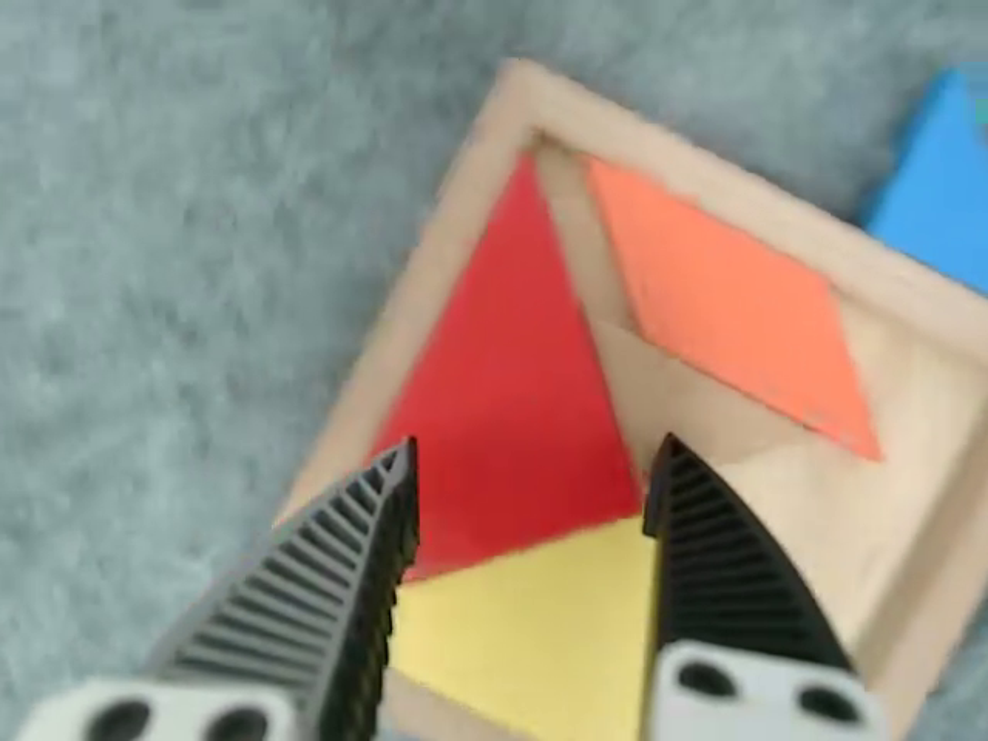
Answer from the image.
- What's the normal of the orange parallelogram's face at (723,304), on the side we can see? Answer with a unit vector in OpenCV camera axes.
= [0.01, 0.06, -1.00]
